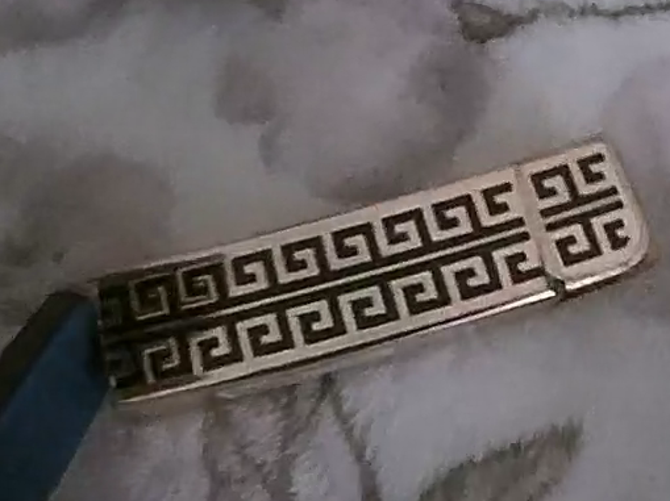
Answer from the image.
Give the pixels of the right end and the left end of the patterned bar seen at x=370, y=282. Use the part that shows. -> x=635, y=196 and x=102, y=352
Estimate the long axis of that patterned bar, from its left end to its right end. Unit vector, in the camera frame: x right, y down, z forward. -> x=0.96, y=-0.28, z=-0.05
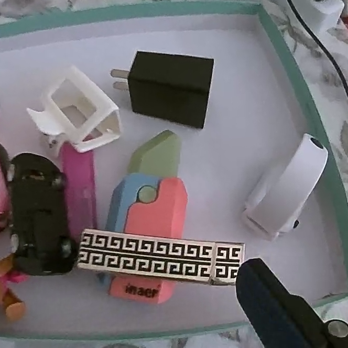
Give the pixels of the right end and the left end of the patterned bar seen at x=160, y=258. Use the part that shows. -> x=242, y=265 and x=79, y=247
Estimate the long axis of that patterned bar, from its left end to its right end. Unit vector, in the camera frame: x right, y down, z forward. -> x=0.98, y=0.13, z=0.14
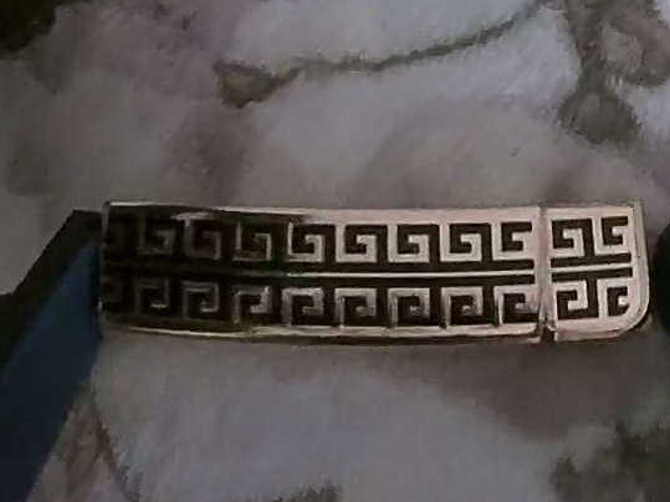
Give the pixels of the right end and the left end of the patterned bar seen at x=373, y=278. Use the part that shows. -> x=646, y=259 and x=100, y=274
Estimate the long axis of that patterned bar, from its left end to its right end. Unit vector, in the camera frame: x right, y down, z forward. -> x=1.00, y=-0.02, z=-0.09
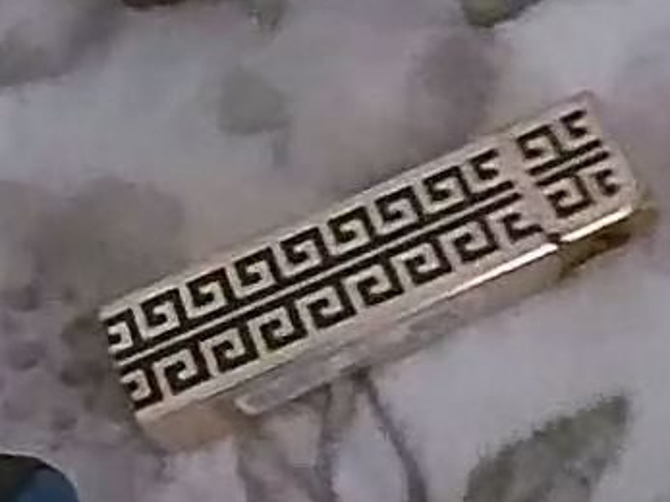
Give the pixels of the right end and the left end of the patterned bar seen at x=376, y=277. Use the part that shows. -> x=629, y=159 and x=124, y=393
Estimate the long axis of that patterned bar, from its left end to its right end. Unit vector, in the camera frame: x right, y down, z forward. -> x=0.91, y=-0.42, z=0.00
